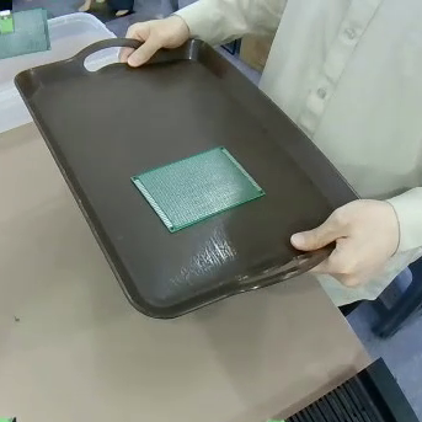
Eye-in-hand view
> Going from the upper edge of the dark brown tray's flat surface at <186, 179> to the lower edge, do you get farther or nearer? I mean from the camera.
Nearer
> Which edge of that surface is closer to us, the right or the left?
Left
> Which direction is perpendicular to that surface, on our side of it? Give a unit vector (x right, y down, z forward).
(0.19, -0.63, -0.75)
